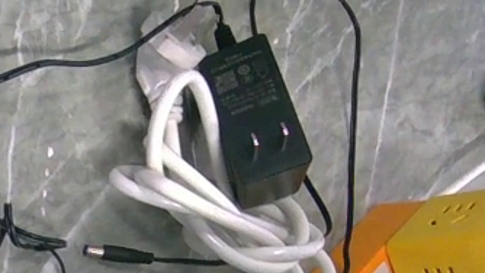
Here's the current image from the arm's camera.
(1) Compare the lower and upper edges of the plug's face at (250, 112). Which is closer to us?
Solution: lower
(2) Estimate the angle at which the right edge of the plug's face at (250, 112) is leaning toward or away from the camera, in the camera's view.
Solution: away by 1°
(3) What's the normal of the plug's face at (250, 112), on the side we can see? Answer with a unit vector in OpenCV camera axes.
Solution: (0.01, -0.41, -0.91)
